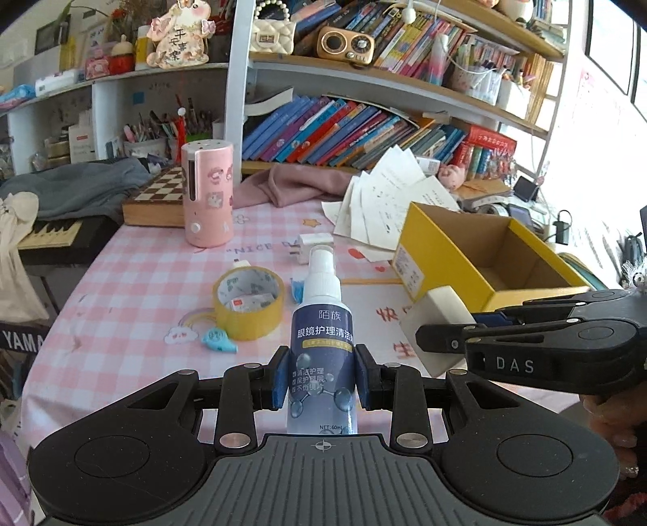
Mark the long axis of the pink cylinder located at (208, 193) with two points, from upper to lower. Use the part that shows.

(210, 139) and (208, 247)

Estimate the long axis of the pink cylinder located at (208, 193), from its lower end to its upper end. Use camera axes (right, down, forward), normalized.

x=0.18, y=-0.83, z=-0.53

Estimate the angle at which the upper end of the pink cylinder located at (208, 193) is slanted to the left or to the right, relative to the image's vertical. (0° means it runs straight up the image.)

1 degree right

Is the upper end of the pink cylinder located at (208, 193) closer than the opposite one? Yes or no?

yes

